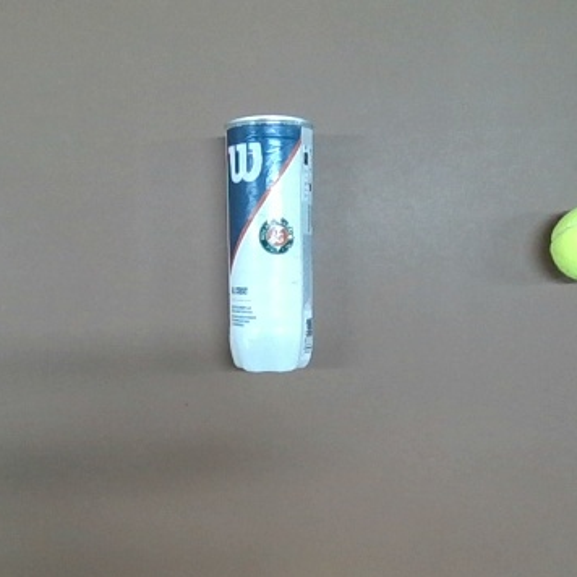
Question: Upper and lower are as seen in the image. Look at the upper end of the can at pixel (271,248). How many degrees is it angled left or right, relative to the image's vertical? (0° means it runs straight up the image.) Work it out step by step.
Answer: Ends: upper (273,115); lower (269,372)
Result: 1 degree right

